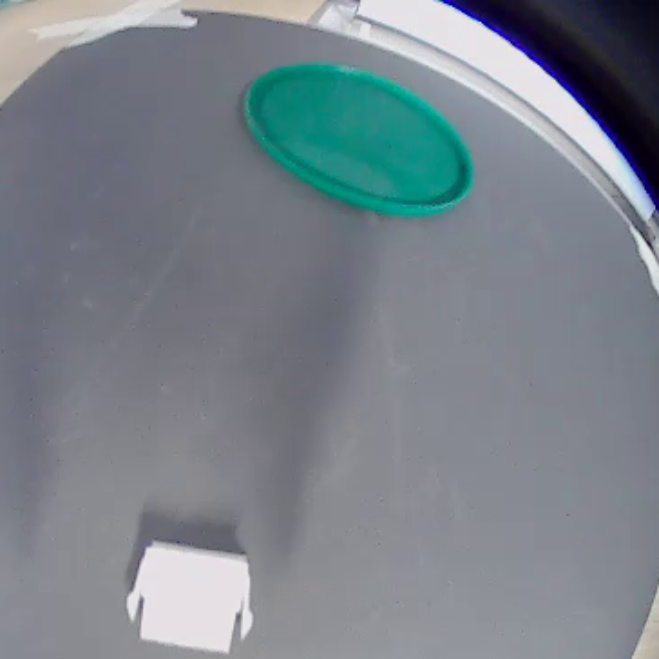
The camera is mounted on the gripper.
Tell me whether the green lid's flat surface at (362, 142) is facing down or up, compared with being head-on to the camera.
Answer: Up
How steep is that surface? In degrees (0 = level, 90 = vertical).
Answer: 2 degrees
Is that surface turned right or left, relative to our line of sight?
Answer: Right
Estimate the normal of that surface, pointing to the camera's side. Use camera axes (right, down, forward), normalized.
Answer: (0.20, -0.26, -0.95)
